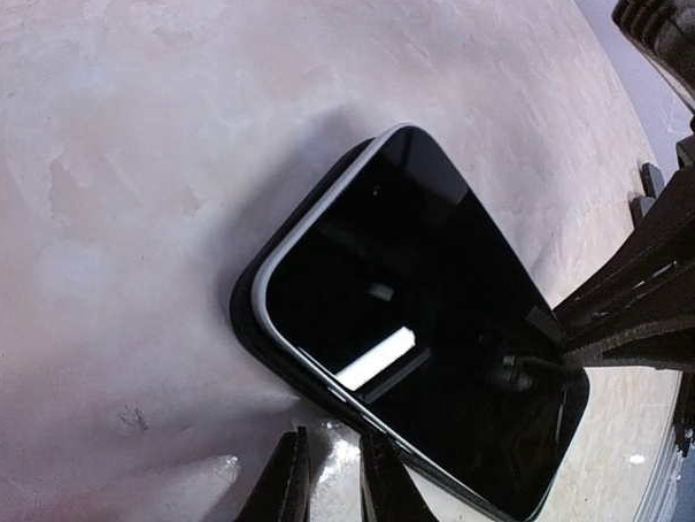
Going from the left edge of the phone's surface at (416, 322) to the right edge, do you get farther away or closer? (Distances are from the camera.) farther away
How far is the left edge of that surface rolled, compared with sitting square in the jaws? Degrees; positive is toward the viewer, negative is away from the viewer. 30
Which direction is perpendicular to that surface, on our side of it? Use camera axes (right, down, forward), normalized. [0.53, -0.14, -0.83]
